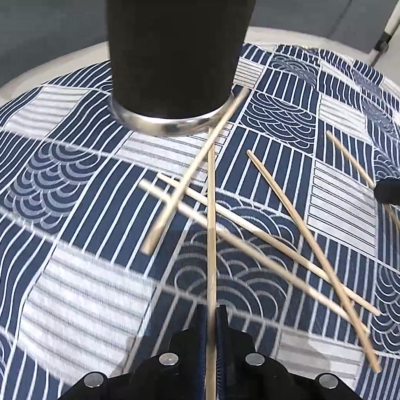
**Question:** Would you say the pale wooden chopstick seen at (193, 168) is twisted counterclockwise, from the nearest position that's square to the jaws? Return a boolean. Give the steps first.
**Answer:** Ends: upper (246, 87); lower (144, 253)
Axis, lower to upper (right, down, forward): (0.40, -0.76, 0.51)
Fingers: (0.03, -0.04, 1.00)
Result: false

